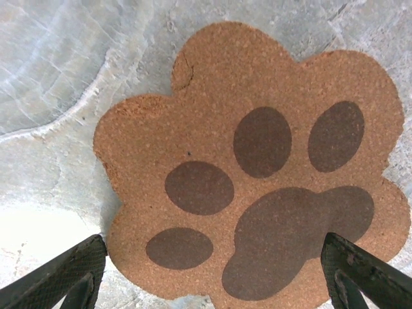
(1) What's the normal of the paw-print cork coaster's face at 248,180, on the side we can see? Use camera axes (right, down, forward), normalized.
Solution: (0.08, 0.31, -0.95)
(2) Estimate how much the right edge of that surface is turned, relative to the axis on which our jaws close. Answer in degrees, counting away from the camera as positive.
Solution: 6
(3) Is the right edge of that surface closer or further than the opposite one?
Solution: further
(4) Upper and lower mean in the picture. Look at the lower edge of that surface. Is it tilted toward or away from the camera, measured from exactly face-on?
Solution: away
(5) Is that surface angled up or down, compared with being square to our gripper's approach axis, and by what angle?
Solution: 8 degrees up
